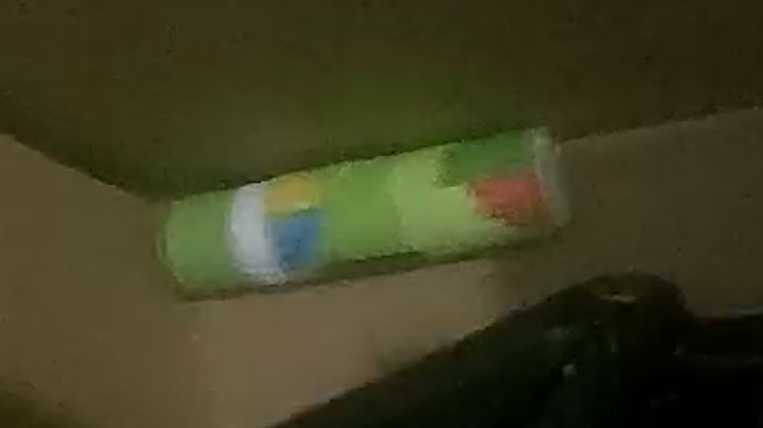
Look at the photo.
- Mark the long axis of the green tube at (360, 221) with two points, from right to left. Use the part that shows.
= (564, 175) and (158, 263)
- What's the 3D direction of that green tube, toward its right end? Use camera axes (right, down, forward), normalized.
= x=0.91, y=-0.21, z=-0.36
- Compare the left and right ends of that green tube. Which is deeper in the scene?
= the left end
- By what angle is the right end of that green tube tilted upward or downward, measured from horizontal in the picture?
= 12 degrees upward
